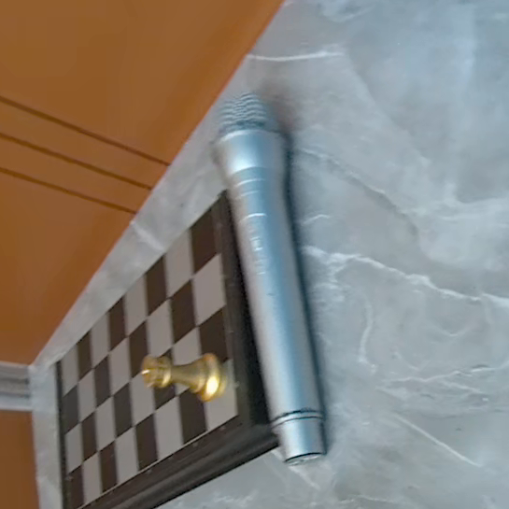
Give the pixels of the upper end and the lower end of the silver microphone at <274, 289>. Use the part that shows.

<241, 94> and <304, 460>

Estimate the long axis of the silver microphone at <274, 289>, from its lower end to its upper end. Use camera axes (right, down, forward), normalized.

(-0.12, -0.88, 0.46)

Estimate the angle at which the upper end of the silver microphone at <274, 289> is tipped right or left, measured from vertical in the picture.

10 degrees left

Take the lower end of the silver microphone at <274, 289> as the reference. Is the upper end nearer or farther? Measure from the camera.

farther

